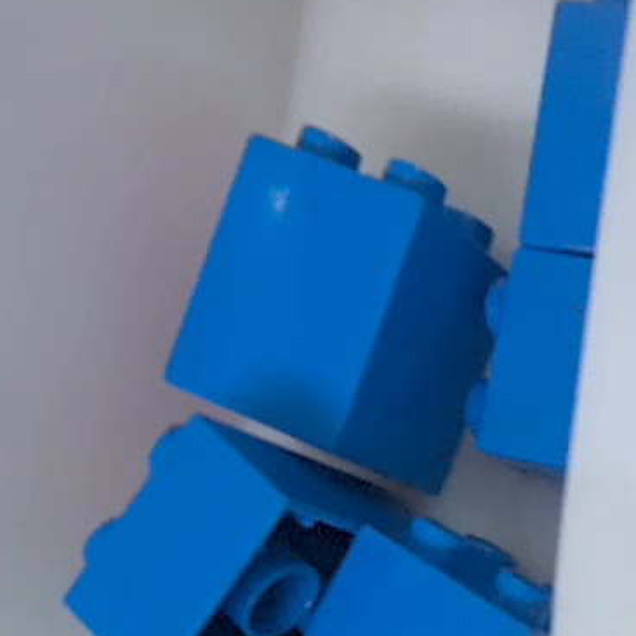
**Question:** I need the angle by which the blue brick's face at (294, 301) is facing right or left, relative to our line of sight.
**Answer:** 34 deg left

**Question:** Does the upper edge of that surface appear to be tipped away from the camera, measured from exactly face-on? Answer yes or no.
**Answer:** Yes

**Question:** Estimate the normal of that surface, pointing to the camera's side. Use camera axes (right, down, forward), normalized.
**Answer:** (-0.52, -0.29, -0.80)

